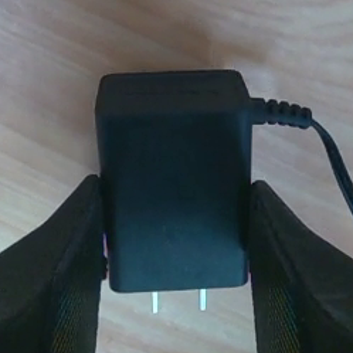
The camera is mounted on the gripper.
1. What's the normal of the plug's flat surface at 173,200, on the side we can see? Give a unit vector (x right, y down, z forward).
(0.02, 0.47, -0.88)
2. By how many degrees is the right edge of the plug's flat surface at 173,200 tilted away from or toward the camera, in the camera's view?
1 degree away from the camera
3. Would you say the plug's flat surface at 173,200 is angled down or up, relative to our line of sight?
down
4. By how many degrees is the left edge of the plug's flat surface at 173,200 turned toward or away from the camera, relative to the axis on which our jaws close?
3 degrees toward the camera
